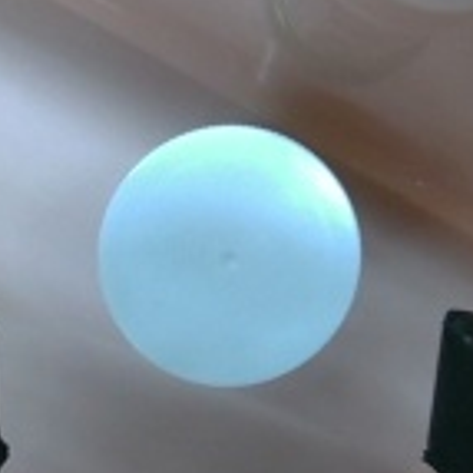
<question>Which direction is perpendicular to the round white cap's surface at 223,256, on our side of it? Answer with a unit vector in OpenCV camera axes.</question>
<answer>(0.06, 0.01, -1.00)</answer>
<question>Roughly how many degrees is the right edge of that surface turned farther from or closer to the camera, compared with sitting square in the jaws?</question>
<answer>4° closer</answer>
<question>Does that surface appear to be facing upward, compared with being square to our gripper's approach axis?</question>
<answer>Yes</answer>
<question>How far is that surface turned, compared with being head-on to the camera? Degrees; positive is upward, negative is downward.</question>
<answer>-2</answer>
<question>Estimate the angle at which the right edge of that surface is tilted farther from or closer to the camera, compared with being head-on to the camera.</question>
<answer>2° farther</answer>
